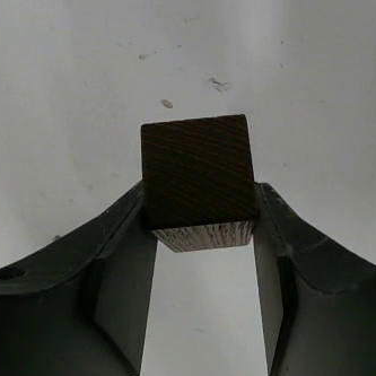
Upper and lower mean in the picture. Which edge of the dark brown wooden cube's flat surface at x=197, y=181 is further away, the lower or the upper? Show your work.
Normal (right, down, forward): x=-0.16, y=-0.21, z=-0.96
Result: upper
